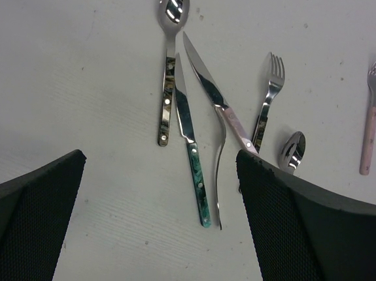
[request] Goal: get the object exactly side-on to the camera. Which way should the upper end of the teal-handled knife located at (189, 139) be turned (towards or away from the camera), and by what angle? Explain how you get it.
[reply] Ends: upper (172, 54); lower (207, 227)
Axis, lower to upper (right, down, forward): x=-0.20, y=-0.98, z=-0.04
Result: turn it away from the camera by 2 deg
